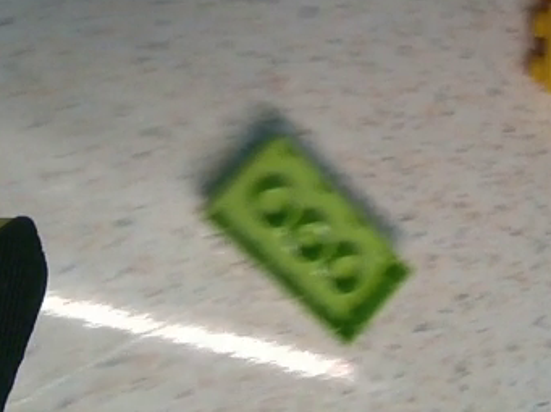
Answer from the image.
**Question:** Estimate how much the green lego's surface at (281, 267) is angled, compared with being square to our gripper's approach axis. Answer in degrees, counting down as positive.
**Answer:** -22

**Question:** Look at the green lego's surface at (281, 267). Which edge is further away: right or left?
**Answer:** right

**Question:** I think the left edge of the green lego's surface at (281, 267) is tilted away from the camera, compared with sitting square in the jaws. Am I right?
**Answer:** no

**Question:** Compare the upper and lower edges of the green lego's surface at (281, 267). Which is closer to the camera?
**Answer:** upper

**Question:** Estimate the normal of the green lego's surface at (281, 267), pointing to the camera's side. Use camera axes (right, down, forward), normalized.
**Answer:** [0.21, 0.34, -0.91]

